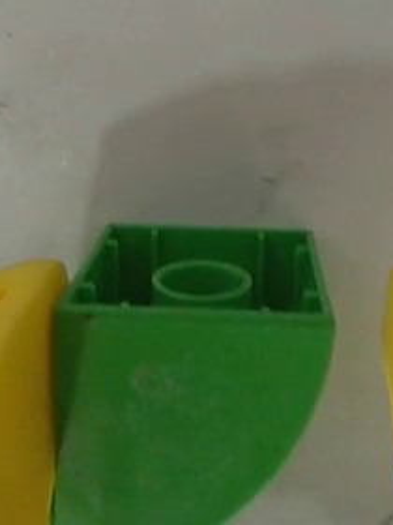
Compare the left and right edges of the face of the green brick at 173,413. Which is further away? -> left
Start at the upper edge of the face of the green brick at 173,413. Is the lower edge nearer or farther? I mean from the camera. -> farther
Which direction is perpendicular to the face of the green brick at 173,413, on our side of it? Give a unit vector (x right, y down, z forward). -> (-0.11, 0.38, -0.92)
